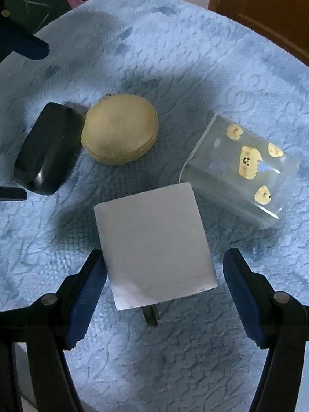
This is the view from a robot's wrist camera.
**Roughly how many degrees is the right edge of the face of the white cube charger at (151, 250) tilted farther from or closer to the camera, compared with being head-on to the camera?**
Closer by 5°

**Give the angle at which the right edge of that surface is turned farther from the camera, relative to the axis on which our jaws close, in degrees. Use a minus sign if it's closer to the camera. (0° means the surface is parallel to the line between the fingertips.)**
-2

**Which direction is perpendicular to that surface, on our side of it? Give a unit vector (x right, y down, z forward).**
x=-0.07, y=-0.19, z=-0.98

